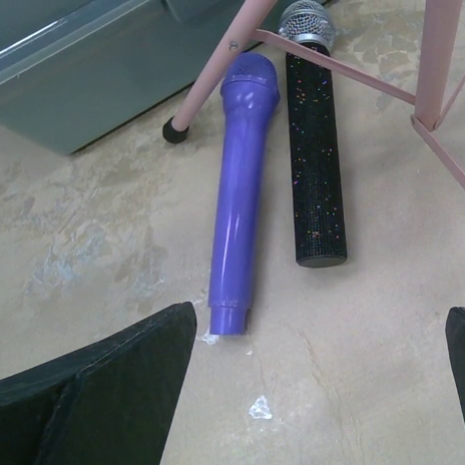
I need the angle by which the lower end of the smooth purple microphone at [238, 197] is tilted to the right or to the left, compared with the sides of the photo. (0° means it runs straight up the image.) 5° to the left
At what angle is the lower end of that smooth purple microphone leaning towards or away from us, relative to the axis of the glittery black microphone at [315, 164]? 5° away from us
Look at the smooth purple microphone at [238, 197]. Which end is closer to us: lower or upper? the lower end
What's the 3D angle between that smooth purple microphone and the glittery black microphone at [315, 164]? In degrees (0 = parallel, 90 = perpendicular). 8°
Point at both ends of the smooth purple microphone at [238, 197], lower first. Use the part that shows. [226, 335] and [251, 52]
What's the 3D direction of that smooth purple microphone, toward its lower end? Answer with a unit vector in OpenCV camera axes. x=-0.09, y=0.97, z=-0.22
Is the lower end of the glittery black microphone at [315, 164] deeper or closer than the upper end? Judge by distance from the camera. closer
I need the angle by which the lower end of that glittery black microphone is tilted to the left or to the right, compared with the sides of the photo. 4° to the right
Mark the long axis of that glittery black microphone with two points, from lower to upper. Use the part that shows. [323, 267] and [306, 52]
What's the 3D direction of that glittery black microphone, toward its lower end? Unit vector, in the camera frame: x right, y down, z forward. x=0.01, y=0.95, z=-0.31
